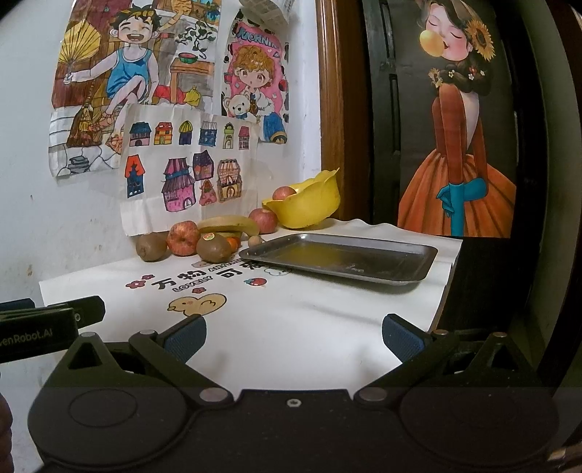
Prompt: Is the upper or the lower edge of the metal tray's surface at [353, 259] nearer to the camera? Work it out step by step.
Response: Normal (right, down, forward): [-0.05, -0.98, -0.21]
Result: Lower.

